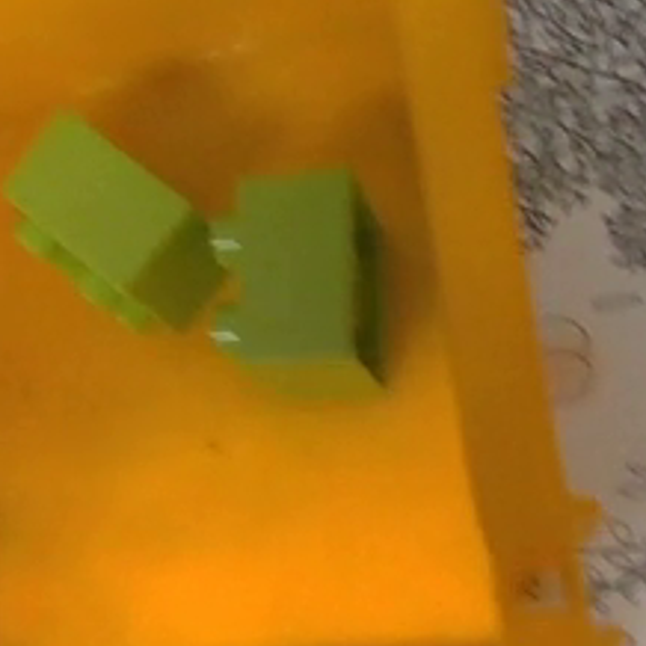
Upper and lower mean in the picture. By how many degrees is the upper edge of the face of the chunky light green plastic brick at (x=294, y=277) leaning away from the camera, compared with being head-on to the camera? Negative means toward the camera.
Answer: 16
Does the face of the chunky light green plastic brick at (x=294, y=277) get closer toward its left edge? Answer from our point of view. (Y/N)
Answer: N
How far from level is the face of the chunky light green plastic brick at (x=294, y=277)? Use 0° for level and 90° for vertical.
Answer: 2 degrees
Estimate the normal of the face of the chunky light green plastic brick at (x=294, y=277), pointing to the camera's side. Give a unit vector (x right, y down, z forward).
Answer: [-0.21, -0.23, -0.95]
